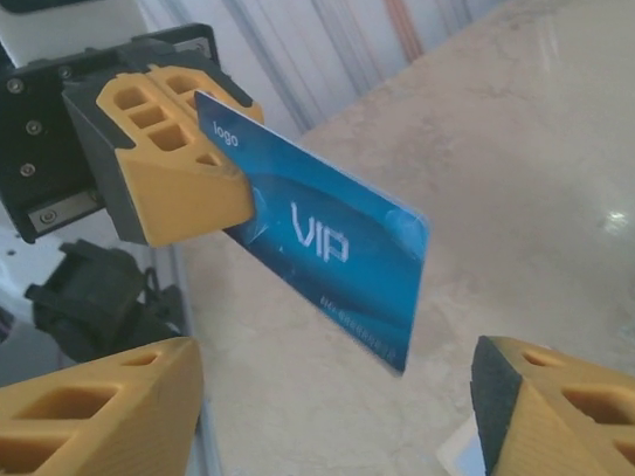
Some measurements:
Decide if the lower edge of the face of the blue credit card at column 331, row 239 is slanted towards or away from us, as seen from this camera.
Away.
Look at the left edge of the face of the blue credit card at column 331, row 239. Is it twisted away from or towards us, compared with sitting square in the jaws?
Away.
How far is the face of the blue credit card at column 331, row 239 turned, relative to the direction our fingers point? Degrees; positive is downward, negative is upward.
5
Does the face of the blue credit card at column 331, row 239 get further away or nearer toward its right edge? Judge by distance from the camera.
Nearer.
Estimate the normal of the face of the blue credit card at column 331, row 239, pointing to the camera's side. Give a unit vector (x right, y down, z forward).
x=-0.73, y=0.43, z=-0.53
